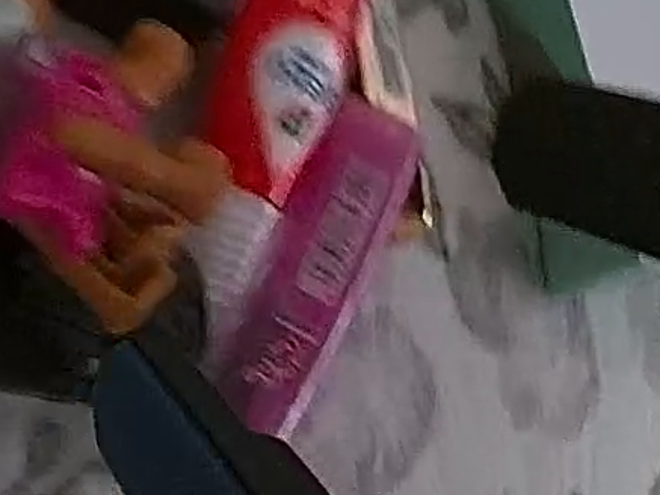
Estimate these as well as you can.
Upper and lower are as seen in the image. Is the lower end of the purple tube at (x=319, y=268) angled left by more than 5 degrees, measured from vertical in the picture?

yes

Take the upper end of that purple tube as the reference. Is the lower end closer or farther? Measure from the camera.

closer

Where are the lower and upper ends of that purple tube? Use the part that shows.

(x=239, y=421) and (x=386, y=109)

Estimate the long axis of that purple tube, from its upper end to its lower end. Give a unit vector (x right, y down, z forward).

(-0.42, 0.88, -0.21)

